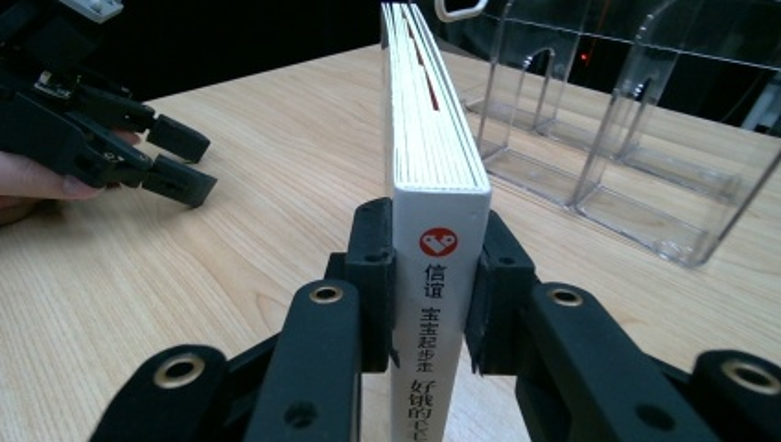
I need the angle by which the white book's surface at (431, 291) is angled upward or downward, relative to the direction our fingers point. 13° down.
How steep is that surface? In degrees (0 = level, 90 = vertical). 83°.
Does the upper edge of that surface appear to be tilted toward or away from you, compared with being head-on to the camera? Toward.
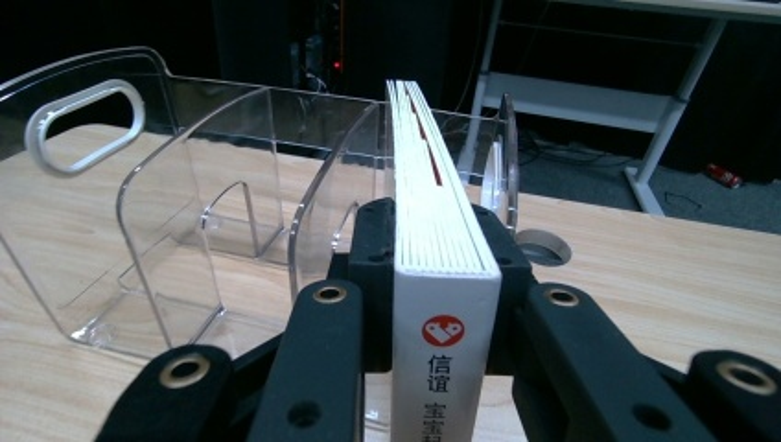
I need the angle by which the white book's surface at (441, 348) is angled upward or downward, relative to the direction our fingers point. 6° down.
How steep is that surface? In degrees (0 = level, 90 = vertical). 76°.
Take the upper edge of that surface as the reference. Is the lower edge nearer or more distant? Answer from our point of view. More distant.
